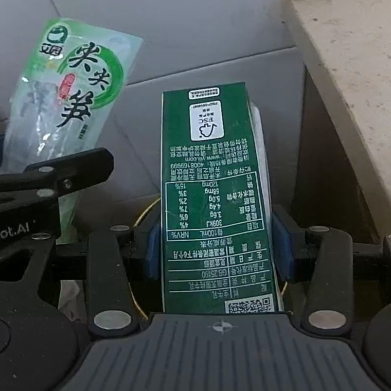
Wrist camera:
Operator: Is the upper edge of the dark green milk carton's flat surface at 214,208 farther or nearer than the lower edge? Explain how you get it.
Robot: Normal (right, down, forward): [-0.16, -0.39, -0.91]
Result: farther
